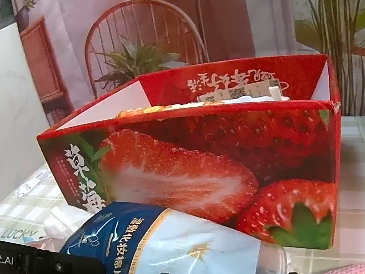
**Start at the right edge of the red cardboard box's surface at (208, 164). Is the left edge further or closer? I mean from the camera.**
further

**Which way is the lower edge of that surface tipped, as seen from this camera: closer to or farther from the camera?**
farther

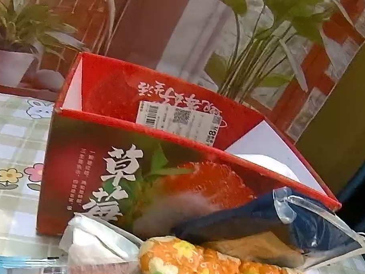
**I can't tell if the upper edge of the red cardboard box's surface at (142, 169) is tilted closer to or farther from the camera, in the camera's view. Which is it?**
closer

